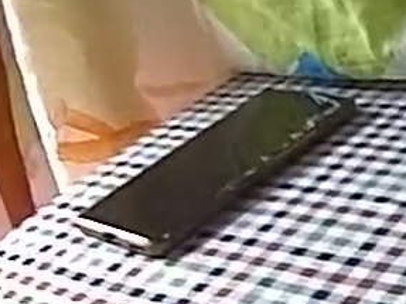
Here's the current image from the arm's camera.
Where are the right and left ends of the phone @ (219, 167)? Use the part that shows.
(349, 84) and (94, 252)
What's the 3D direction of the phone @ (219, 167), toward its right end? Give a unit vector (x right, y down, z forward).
[0.75, -0.45, 0.50]
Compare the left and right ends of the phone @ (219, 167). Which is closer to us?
left
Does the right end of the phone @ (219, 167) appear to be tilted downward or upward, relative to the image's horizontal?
up
